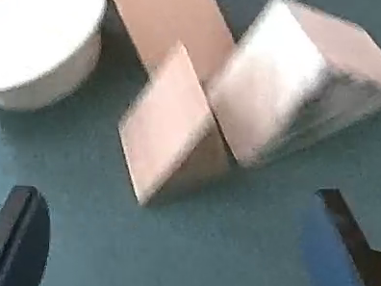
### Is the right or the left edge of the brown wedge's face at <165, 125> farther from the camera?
Left.

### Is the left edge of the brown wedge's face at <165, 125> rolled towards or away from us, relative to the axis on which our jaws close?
Away.

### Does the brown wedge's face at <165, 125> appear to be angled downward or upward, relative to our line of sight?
Up.

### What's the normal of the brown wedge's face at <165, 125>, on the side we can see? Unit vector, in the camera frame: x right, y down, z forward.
(-0.79, -0.13, -0.60)

